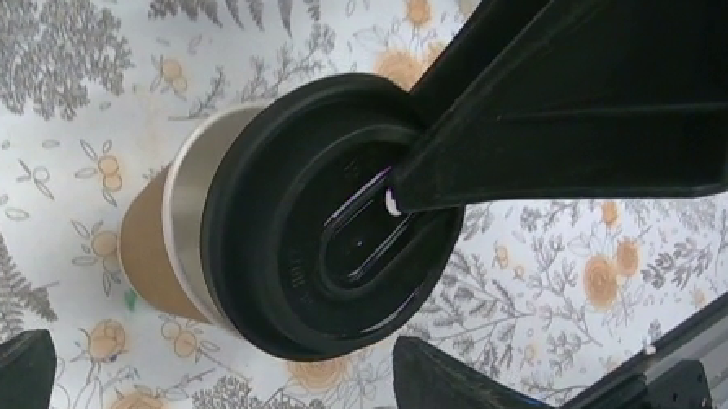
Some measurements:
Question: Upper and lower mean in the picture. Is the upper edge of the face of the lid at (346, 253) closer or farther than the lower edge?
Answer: closer

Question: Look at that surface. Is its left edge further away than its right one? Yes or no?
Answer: no

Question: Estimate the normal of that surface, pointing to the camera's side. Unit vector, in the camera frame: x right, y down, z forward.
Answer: x=0.61, y=0.27, z=-0.75

